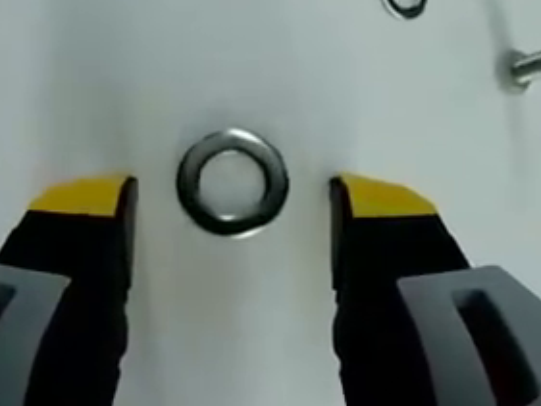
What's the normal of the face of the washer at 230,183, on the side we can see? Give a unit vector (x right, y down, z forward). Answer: (0.11, 0.16, -0.98)
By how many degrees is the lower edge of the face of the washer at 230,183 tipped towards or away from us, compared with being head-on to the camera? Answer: 6° away
